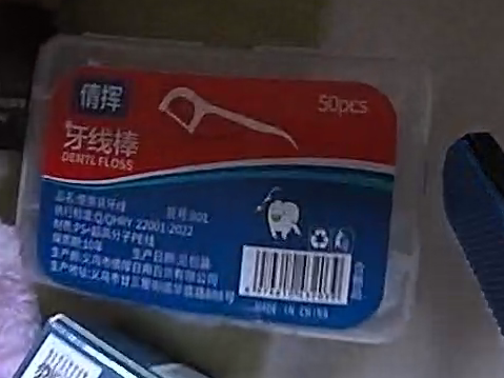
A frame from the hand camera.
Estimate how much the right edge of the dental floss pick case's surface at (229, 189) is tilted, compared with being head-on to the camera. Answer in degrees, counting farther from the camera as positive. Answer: -13
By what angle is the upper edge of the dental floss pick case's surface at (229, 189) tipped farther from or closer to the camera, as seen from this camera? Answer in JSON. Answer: {"direction": "closer", "degrees": 1}
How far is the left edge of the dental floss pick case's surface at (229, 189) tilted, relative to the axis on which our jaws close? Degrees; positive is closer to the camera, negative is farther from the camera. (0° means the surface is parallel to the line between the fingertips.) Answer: -14
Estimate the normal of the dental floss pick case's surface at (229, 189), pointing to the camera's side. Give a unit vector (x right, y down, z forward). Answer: (-0.18, 0.02, -0.98)
